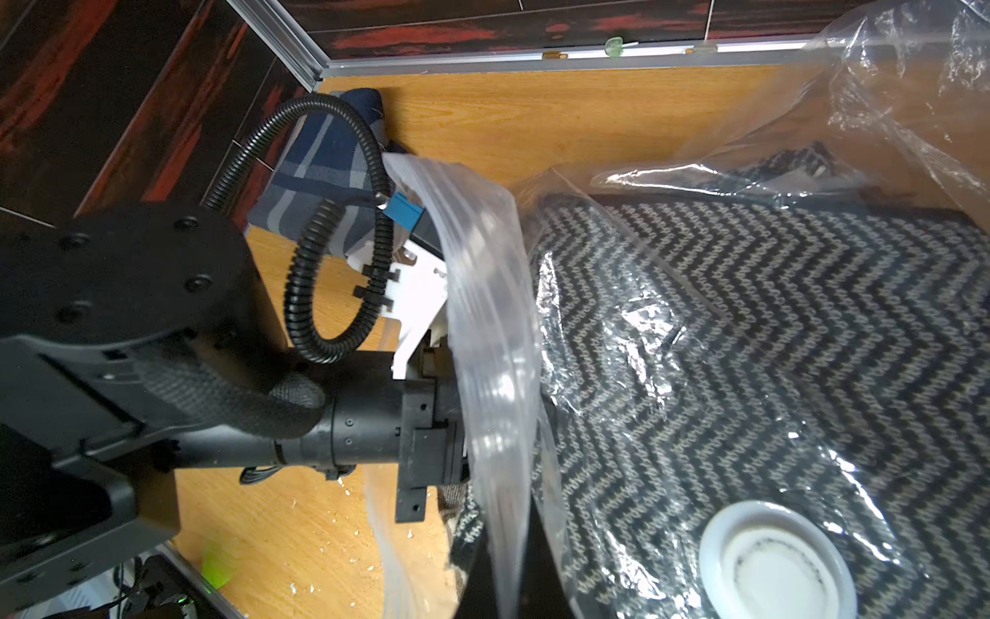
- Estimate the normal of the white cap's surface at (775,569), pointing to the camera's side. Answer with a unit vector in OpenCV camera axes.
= [-0.32, -0.33, -0.89]
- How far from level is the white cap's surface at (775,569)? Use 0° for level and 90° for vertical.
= 2°
